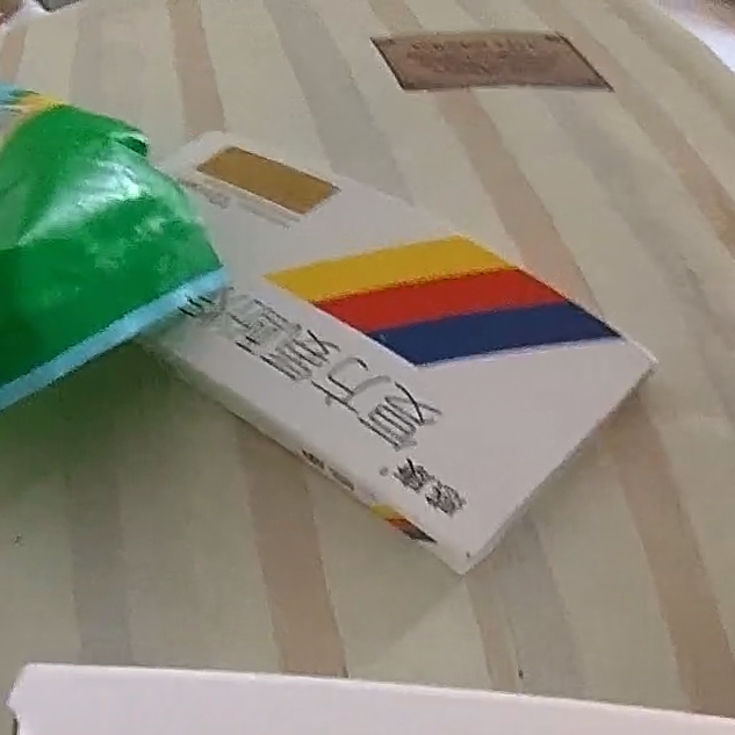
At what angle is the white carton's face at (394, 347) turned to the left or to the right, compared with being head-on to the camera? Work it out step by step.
Normal (right, down, forward): (-0.05, -0.60, -0.80)
Result: left by 1°
